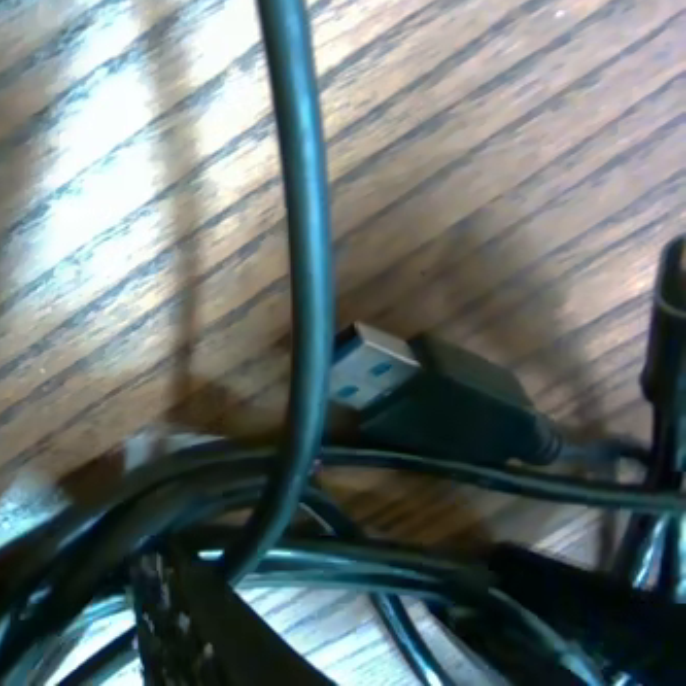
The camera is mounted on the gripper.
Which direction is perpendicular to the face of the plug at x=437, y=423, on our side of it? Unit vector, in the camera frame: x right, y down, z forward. x=0.38, y=0.63, z=-0.68
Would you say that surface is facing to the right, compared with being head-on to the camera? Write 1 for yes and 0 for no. 1
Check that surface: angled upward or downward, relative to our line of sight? Down
